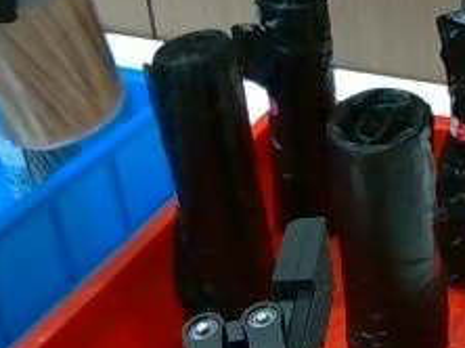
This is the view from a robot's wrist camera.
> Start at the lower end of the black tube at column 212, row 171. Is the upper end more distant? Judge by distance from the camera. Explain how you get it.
Ends: upper column 196, row 32; lower column 229, row 318
Axis, lower to upper (right, down, forward): (-0.12, -0.86, -0.50)
Result: Nope
